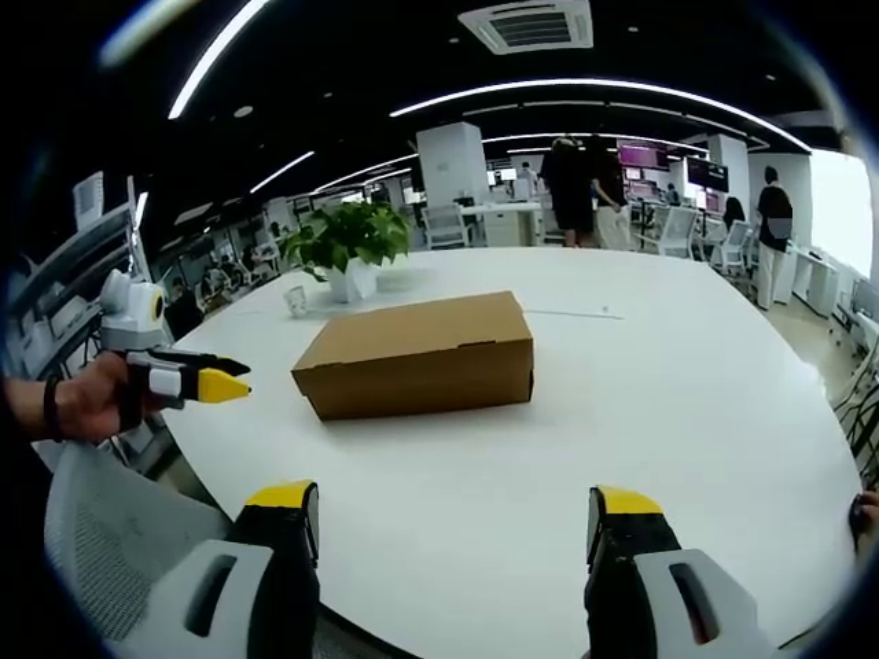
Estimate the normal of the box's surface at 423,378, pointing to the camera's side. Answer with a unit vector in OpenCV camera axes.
[-0.06, 0.48, -0.88]
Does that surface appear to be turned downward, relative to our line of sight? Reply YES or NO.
YES
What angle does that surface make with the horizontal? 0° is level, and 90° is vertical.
89°
